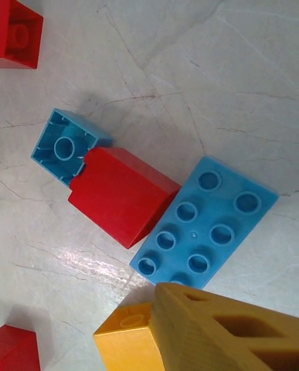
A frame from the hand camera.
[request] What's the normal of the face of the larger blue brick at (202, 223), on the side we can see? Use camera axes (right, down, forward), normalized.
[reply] (-0.28, 0.09, -0.96)
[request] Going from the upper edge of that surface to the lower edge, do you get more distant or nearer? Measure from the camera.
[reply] More distant
